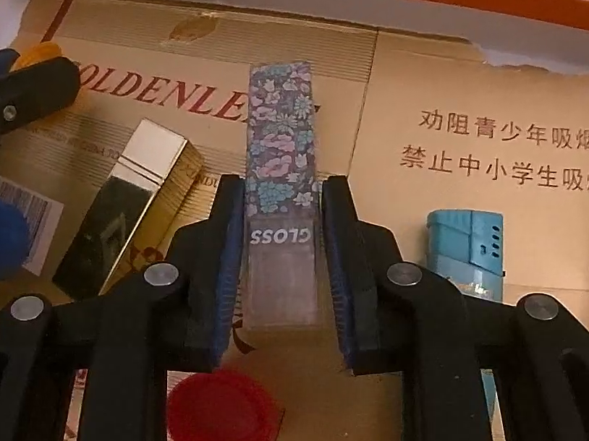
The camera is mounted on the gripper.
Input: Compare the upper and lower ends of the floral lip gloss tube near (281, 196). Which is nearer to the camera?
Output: lower
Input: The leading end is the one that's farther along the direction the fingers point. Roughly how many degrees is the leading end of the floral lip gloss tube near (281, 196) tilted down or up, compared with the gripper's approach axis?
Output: 41 degrees up
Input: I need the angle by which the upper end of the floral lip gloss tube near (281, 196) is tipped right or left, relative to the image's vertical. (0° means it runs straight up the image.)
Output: 1 degree right
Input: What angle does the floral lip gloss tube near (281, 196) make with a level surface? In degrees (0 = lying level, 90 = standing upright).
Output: 2 degrees
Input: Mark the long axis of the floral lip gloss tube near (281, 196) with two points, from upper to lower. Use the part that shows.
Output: (284, 61) and (278, 329)
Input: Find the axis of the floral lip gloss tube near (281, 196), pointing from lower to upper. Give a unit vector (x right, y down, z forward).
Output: (0.01, -0.97, 0.26)
